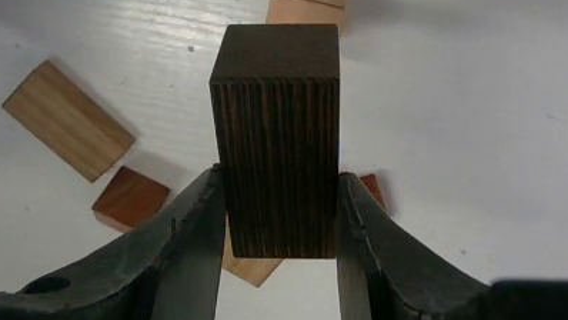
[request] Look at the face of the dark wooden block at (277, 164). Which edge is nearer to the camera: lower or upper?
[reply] upper
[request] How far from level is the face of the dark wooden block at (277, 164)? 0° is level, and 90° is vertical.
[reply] 9°
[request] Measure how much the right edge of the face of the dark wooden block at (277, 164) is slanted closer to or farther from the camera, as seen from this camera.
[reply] closer by 6°
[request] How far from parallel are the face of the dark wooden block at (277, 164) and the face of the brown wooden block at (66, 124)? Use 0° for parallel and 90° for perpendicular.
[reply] 10°
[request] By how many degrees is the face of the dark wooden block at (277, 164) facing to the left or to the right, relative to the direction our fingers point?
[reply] left by 2°
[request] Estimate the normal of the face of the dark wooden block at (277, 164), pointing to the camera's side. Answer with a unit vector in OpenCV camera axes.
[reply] x=-0.07, y=0.61, z=-0.79
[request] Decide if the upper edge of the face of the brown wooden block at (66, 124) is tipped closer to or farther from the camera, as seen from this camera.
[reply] closer
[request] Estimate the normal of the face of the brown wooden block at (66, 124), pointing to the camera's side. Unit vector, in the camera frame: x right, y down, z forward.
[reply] x=-0.06, y=0.47, z=-0.88
